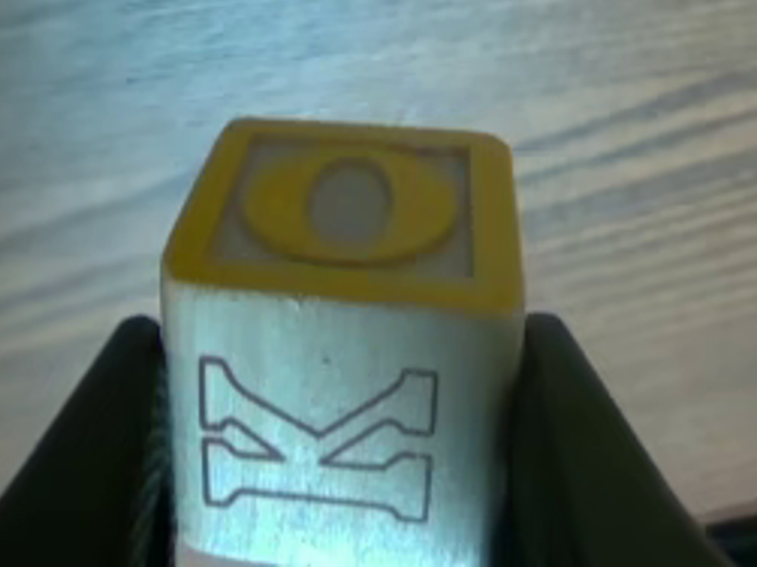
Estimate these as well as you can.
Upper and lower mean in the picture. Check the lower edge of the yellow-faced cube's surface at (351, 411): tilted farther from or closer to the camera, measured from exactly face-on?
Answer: farther from the camera
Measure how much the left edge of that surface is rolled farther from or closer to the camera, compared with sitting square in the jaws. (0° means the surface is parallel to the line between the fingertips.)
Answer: farther from the camera by 5°
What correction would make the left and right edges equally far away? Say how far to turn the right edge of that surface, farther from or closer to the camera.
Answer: turn it farther from the camera by 4°
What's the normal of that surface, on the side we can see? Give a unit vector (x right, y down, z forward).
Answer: x=-0.03, y=0.51, z=-0.86
